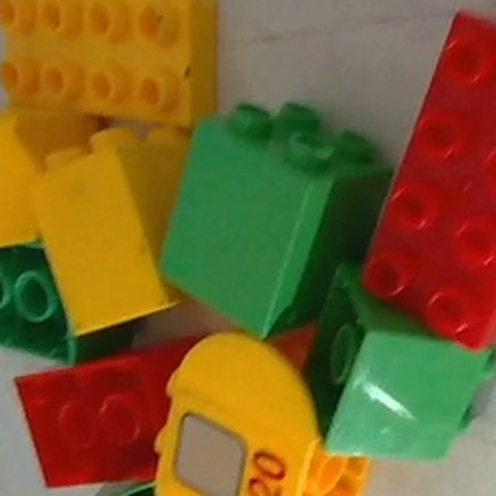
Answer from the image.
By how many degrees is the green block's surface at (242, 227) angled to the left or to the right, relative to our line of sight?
42 degrees left
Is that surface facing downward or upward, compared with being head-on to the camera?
Down
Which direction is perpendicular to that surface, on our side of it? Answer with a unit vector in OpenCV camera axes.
x=-0.65, y=0.16, z=-0.74
